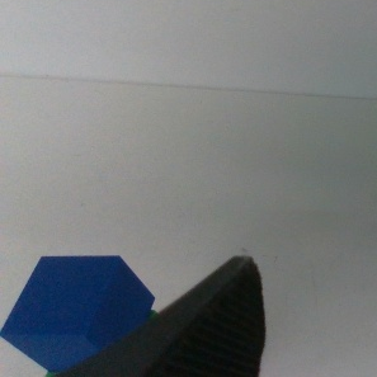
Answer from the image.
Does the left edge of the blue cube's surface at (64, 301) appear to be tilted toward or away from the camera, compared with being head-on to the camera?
Away from the camera
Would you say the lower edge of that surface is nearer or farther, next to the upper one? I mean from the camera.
Nearer
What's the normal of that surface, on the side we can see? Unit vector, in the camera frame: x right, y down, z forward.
(-0.32, -0.60, -0.74)
